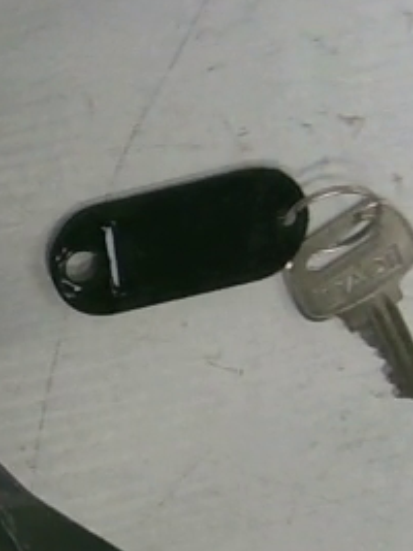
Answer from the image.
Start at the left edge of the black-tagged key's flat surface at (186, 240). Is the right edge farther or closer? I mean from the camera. farther
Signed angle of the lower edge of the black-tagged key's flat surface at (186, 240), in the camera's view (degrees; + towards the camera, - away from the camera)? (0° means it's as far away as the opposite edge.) -16
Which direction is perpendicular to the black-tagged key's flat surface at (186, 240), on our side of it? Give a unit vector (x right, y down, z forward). x=0.35, y=0.30, z=-0.89
